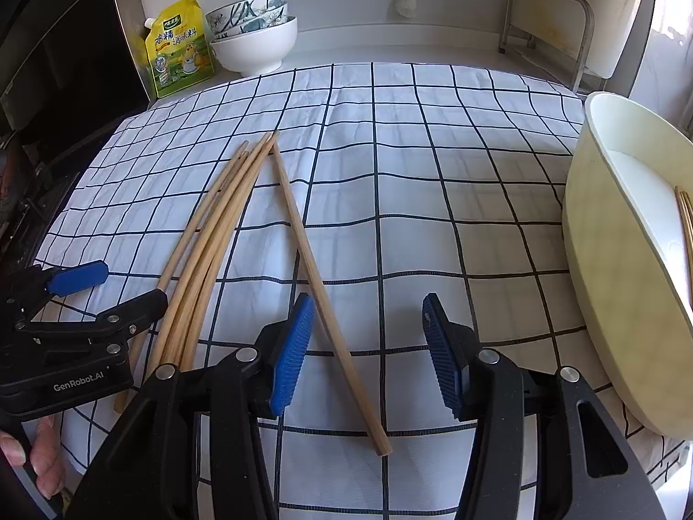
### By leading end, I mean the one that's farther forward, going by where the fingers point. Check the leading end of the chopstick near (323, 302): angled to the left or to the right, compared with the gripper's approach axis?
To the left.

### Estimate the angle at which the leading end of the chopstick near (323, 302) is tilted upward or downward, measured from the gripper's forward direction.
Upward by 37 deg.

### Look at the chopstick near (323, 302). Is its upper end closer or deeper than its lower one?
Deeper.

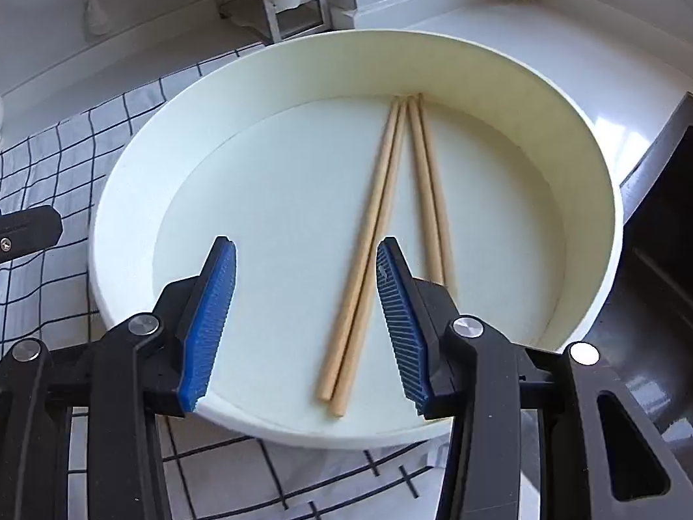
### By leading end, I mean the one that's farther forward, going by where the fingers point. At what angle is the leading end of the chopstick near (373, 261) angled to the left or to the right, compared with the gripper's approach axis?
To the right by 18 deg.

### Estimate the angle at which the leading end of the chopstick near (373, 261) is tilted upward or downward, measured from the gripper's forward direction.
Upward by 30 deg.

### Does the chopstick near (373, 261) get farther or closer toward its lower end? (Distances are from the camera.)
Closer.

